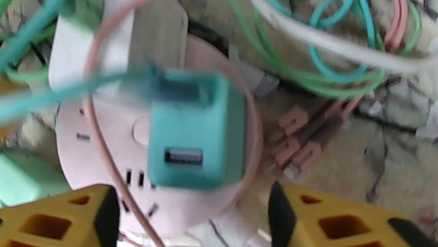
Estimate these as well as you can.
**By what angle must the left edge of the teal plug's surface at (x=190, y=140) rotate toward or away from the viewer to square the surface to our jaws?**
Turn it 14° toward the viewer.

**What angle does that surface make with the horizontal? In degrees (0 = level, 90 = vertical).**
4°.

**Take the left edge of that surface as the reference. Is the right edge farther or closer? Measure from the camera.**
Closer.

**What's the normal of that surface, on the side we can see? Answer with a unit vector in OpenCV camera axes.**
[-0.19, -0.03, -0.98]

